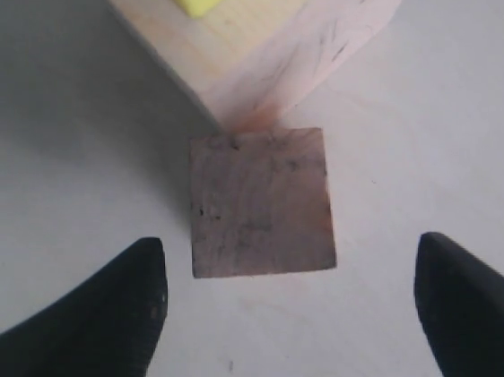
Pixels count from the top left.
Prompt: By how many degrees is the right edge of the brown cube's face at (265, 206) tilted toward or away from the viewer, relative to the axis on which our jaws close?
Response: 4° toward

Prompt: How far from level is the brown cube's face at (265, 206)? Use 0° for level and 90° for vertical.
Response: 1°

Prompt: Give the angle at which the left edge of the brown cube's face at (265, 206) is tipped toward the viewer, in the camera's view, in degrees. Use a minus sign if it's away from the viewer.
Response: -5

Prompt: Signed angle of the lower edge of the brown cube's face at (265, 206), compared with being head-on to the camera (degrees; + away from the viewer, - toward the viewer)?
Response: -2

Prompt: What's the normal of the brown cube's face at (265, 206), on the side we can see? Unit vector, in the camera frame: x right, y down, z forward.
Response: [-0.11, -0.08, -0.99]

